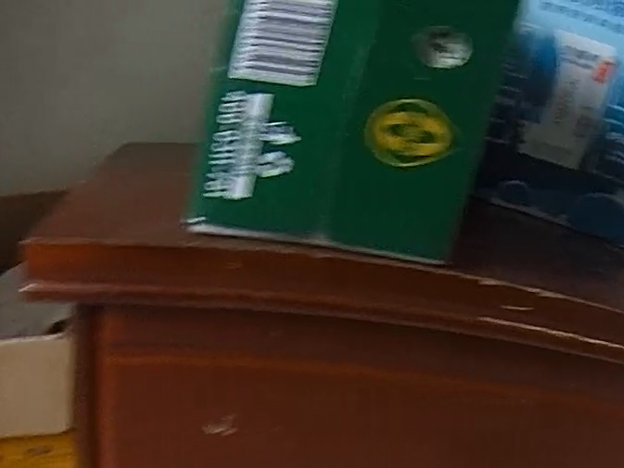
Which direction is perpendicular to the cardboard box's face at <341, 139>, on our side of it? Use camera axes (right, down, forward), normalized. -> [0.04, 0.23, -0.97]
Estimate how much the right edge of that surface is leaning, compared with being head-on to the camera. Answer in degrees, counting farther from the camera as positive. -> 4
